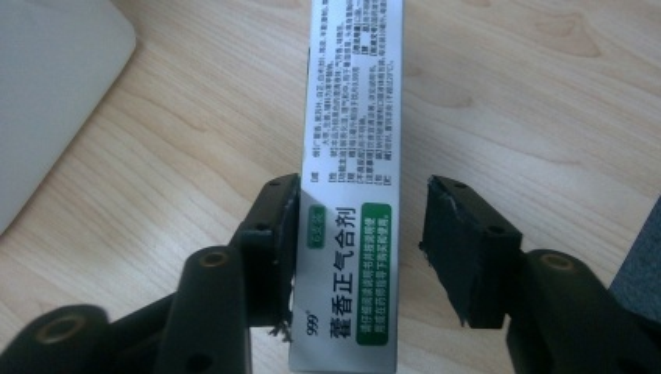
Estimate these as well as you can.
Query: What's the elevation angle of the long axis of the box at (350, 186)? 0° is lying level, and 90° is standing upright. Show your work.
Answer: Ends: upper (356, 0); lower (344, 372)
Axis, lower to upper (right, down, forward): (0.04, -0.99, 0.14)
Up: (-0.05, -0.14, -0.99)
Result: 1°
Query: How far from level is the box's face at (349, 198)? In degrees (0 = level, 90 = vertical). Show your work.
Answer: Normal (right, down, forward): (-0.08, -0.15, -0.99)
Up: (-0.05, -0.14, -0.99)
Result: 2°
